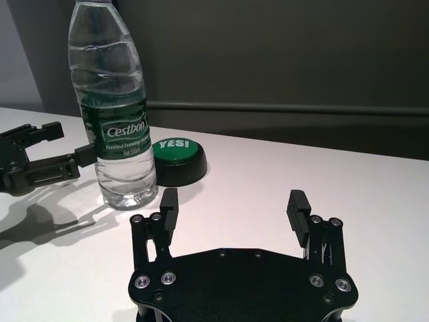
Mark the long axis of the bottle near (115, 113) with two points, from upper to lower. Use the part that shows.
(93, 0) and (134, 208)
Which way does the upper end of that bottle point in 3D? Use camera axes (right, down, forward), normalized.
[0.00, -0.86, -0.51]
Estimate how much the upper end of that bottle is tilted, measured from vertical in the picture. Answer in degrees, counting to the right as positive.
-11
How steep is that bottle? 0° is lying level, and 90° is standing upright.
89 degrees
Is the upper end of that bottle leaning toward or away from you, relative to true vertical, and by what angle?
0 degrees
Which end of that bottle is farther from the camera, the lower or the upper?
The lower end
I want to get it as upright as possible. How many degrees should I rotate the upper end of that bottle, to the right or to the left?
Turn it 1 degree to the left
